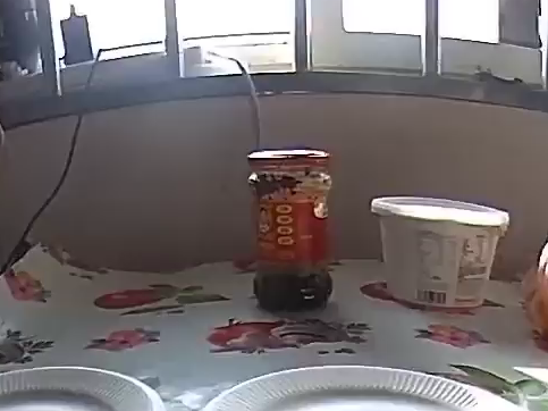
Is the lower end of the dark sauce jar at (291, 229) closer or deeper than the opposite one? Deeper
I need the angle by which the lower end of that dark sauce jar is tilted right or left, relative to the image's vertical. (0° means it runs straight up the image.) 3 degrees right
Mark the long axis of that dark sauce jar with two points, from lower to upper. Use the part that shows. (295, 311) and (287, 148)
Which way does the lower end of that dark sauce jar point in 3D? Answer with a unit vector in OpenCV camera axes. [0.05, 0.99, 0.13]
